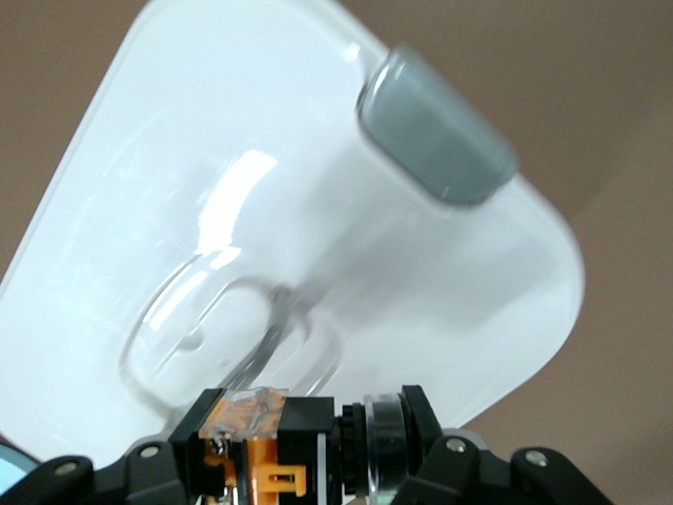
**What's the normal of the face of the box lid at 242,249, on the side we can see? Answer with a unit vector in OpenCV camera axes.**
(-0.12, 0.40, -0.91)

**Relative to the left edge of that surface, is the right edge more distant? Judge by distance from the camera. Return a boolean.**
false

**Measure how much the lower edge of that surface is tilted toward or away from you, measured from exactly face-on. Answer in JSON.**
{"direction": "away", "degrees": 24}

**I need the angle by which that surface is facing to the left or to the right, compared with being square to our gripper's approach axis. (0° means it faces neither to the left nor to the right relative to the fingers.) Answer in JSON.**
{"direction": "left", "degrees": 8}

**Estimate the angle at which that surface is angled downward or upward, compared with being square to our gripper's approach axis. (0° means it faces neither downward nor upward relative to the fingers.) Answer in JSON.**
{"direction": "down", "degrees": 17}

